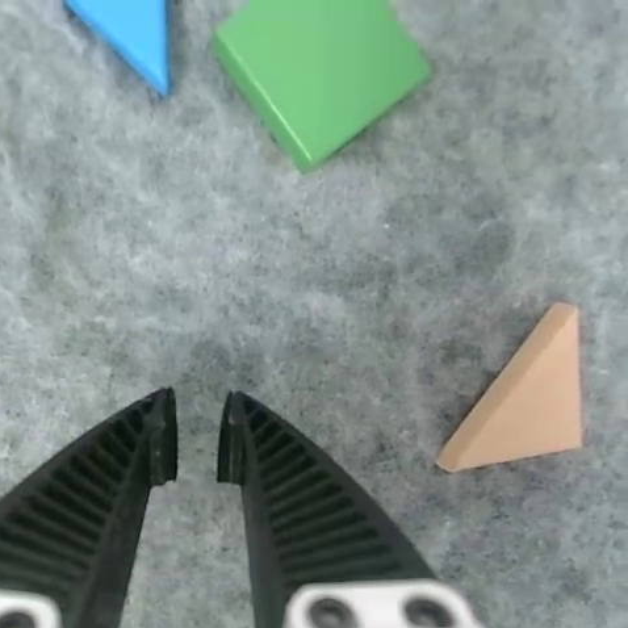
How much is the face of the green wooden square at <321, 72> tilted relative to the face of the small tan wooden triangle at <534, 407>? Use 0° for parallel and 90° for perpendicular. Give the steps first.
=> Normal (right, down, forward): (0.27, 0.06, -0.96)
Other normal: (0.28, 0.09, -0.95)
Result: 2°
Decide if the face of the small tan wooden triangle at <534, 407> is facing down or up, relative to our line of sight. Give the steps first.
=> Normal (right, down, forward): (0.28, 0.09, -0.95)
Result: down
